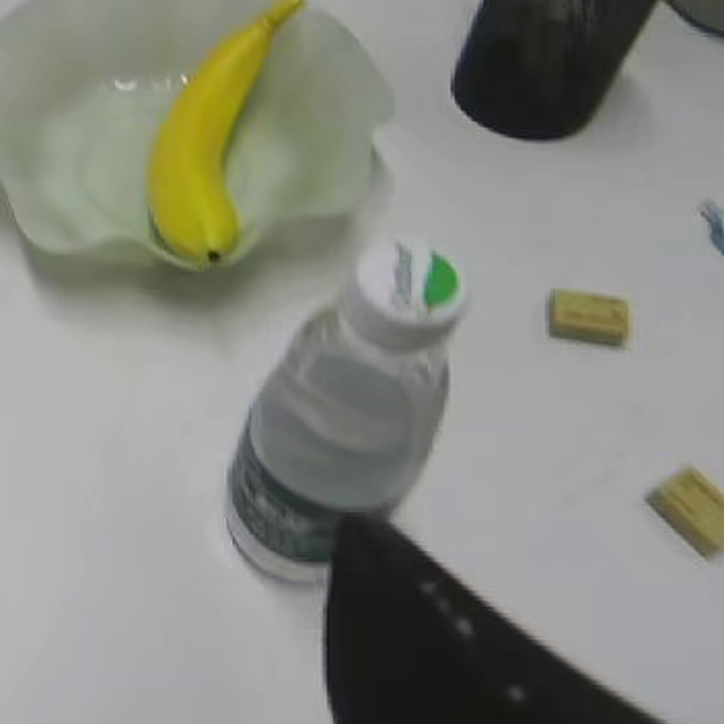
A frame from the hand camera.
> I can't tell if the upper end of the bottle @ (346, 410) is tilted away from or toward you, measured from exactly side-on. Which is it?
toward
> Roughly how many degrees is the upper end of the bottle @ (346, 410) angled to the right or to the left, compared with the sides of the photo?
31° right
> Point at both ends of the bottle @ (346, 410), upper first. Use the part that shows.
(441, 253) and (255, 564)
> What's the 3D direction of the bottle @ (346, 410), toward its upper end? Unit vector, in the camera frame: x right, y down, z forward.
[0.36, -0.63, -0.69]
